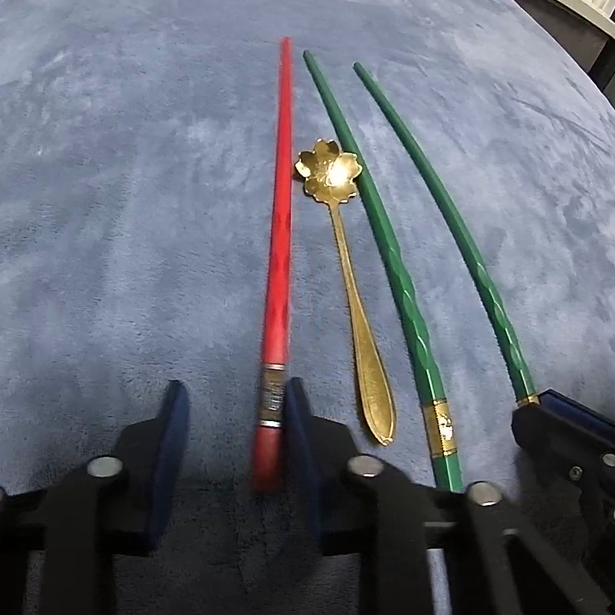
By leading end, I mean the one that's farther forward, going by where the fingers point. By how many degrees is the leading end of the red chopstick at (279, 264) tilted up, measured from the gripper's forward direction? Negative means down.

48

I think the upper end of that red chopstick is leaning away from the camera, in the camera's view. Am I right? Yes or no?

yes

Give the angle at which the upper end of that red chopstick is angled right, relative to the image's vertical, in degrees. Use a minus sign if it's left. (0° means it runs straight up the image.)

3

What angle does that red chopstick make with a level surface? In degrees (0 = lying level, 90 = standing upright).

0 degrees

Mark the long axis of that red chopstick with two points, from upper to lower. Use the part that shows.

(285, 37) and (263, 492)

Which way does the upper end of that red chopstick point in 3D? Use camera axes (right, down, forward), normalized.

[0.02, -0.91, 0.41]

